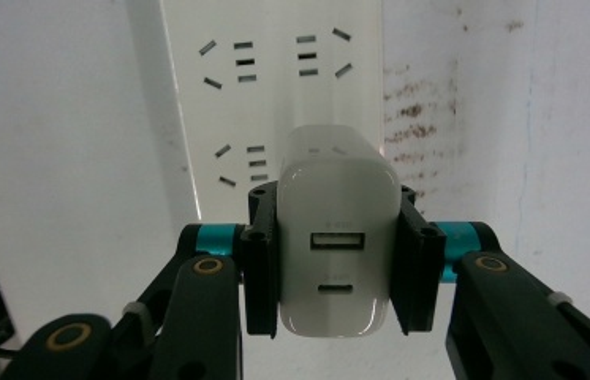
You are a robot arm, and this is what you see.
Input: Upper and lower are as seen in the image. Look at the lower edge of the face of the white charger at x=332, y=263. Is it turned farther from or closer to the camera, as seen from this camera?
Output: farther
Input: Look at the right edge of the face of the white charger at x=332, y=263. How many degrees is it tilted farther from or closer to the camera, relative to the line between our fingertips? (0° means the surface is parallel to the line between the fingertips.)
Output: 1 deg farther
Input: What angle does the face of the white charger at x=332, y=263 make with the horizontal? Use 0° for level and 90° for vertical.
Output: 1 deg
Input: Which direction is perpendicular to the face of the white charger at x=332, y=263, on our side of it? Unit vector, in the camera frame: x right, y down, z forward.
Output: (0.03, 0.29, -0.96)
